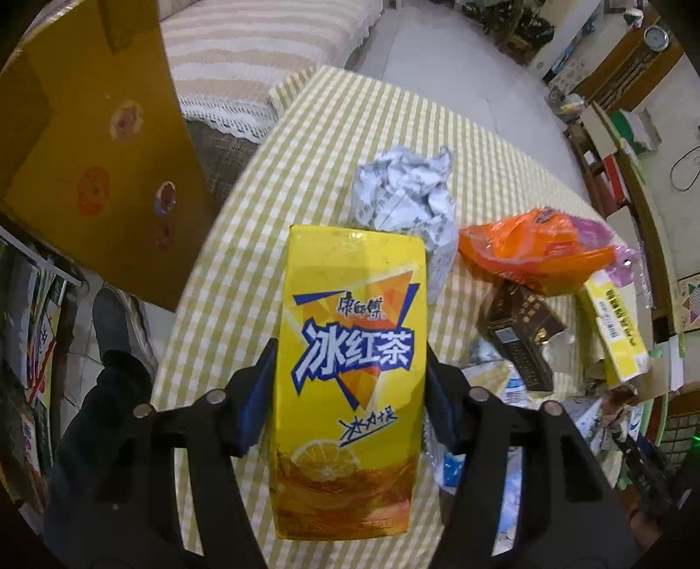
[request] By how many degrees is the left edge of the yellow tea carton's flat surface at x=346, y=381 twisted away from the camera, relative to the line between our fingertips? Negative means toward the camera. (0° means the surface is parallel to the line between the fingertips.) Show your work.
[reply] Normal (right, down, forward): x=0.17, y=-0.22, z=-0.96
Line between the fingertips: x=1.00, y=0.01, z=0.02
Result: -9
